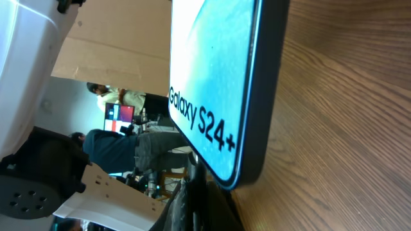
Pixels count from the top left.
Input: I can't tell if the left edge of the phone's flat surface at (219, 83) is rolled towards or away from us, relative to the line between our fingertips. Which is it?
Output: away
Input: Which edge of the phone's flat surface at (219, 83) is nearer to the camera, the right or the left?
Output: right
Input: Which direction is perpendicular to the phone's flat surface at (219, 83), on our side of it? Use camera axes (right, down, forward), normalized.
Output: (-0.92, 0.00, -0.38)
